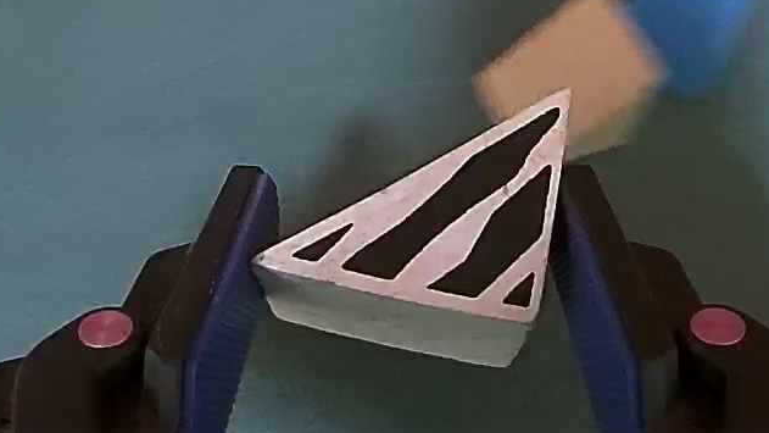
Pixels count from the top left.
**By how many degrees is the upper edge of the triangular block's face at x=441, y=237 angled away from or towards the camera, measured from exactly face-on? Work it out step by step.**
Normal (right, down, forward): (-0.04, -0.56, -0.83)
Result: Away by 33°

